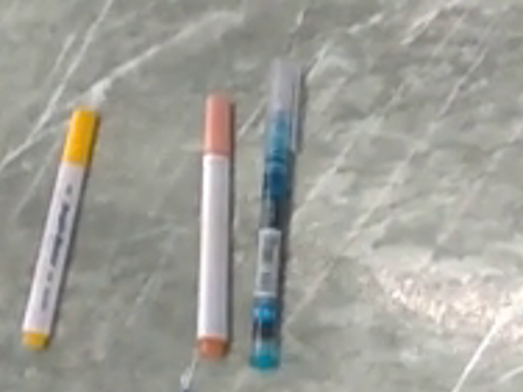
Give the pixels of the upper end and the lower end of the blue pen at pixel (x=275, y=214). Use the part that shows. (x=287, y=62) and (x=262, y=368)
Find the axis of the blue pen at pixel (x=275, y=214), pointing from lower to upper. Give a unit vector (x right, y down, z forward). [0.08, -0.95, 0.32]
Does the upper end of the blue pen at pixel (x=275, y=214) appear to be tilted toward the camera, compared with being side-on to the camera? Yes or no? No.
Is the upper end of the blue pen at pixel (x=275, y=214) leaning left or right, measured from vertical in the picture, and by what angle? 5 degrees right.
